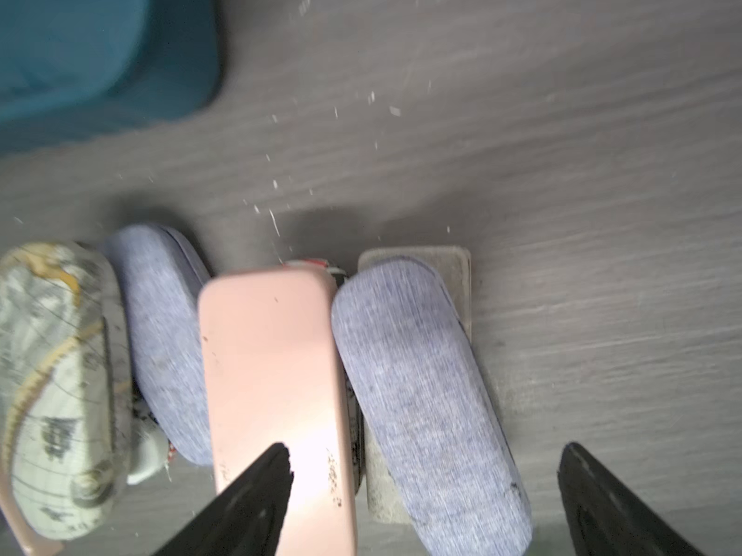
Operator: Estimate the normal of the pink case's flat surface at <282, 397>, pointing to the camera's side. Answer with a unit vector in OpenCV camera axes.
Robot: (-0.23, 0.06, -0.97)
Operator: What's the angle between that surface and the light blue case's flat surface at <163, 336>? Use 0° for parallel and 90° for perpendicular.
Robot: 4°
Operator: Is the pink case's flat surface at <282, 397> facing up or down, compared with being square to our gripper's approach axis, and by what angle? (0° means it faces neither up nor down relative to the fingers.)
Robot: Up by 23°
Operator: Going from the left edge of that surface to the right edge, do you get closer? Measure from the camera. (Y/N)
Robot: Y
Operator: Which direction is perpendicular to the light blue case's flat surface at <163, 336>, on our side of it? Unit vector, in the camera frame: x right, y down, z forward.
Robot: (-0.16, 0.04, -0.99)
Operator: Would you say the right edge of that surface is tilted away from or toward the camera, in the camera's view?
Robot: Toward the camera
